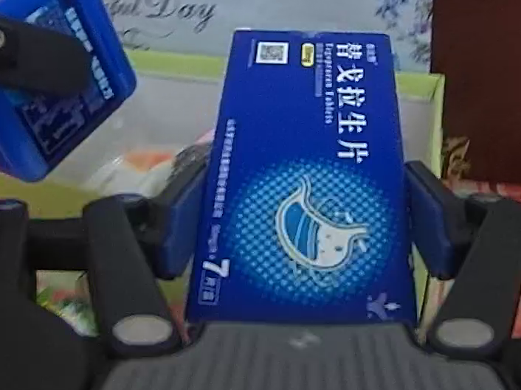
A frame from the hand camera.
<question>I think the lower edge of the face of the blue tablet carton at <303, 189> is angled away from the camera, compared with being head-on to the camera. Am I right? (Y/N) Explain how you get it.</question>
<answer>Normal (right, down, forward): x=-0.05, y=-0.55, z=-0.83
Result: N</answer>
